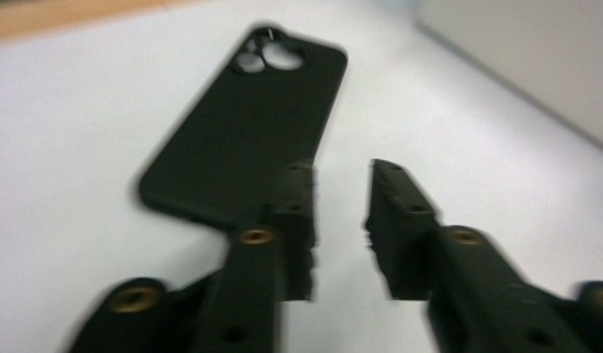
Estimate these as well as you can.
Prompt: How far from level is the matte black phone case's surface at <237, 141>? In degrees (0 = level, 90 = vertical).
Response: 1 degree.

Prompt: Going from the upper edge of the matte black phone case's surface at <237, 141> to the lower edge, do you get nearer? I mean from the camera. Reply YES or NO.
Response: YES

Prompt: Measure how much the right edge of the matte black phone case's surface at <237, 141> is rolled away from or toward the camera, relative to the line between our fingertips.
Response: Away from the camera by 8 degrees.

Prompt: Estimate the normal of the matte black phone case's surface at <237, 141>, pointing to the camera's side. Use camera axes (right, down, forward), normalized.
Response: [0.11, -0.56, -0.82]

